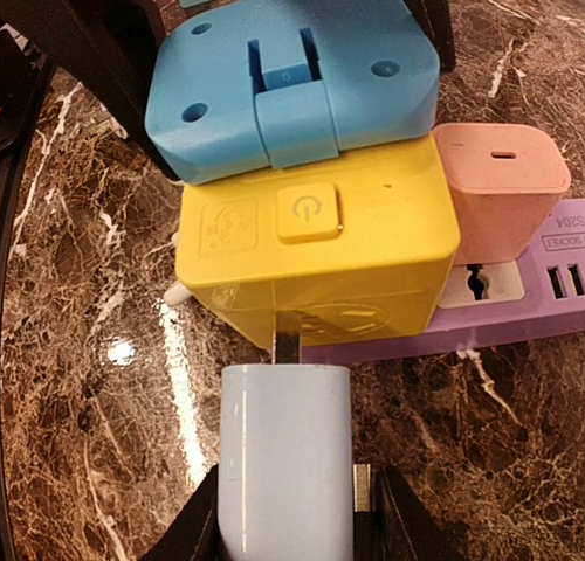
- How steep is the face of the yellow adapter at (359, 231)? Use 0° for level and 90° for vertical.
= 7 deg.
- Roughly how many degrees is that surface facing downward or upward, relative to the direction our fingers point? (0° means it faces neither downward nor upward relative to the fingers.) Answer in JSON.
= {"direction": "up", "degrees": 43}
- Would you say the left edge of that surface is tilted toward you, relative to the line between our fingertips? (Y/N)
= N
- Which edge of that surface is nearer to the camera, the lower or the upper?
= The lower edge.
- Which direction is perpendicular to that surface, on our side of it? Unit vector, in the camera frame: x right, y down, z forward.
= (-0.20, -0.30, -0.93)
